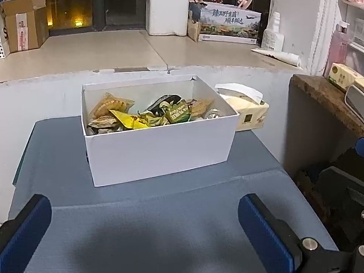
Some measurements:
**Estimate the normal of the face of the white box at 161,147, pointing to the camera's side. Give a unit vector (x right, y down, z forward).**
(0.38, 0.59, -0.71)

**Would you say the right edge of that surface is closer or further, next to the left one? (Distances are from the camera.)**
further

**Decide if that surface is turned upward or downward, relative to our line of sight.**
downward

